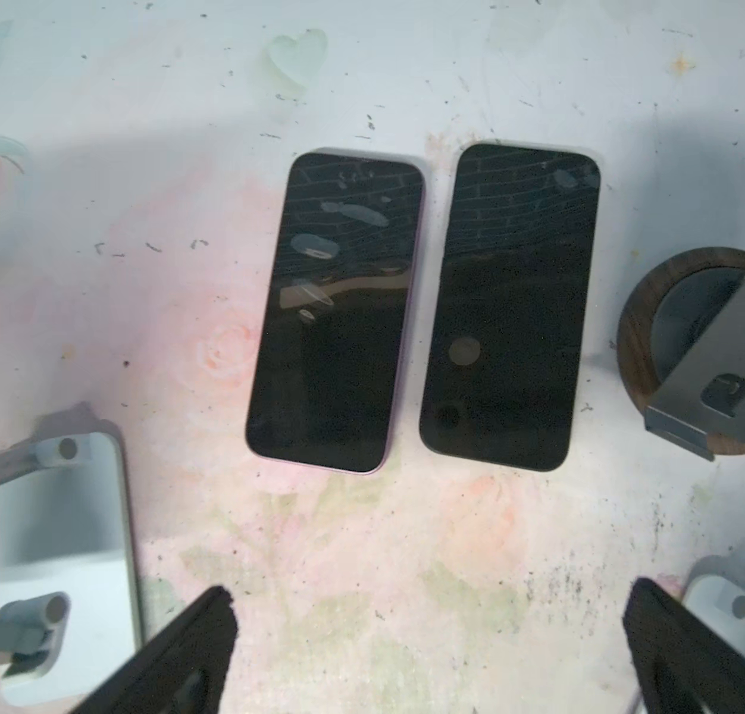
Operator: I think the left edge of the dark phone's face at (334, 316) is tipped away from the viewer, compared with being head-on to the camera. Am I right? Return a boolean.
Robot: True
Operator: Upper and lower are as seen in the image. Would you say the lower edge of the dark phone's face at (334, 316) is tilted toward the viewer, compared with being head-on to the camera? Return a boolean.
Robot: True
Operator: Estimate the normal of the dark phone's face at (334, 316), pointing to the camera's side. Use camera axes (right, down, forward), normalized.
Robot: x=-0.18, y=-0.13, z=-0.98
